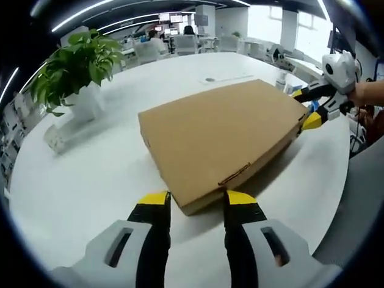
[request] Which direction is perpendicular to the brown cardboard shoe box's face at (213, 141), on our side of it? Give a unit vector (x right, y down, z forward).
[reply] (-0.05, -0.63, -0.77)
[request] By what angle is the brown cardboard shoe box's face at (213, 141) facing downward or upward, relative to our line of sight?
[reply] 41 deg upward
